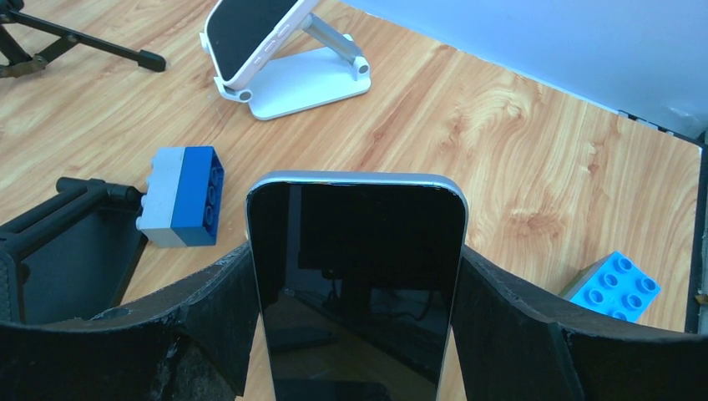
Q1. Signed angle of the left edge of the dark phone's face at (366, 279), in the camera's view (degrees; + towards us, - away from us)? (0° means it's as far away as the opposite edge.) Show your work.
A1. Normal (right, down, forward): [-0.04, 0.42, -0.91]
Result: -1

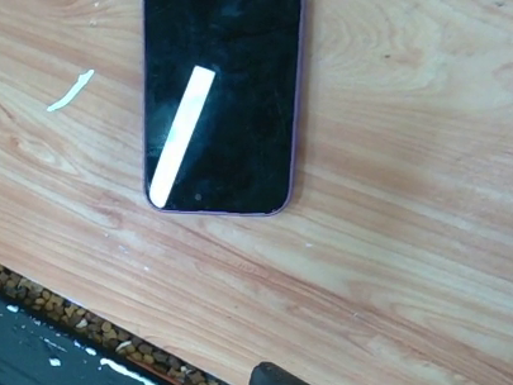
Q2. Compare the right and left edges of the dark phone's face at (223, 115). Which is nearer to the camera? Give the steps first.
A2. Normal (right, down, forward): [-0.18, 0.07, -0.98]
Result: right

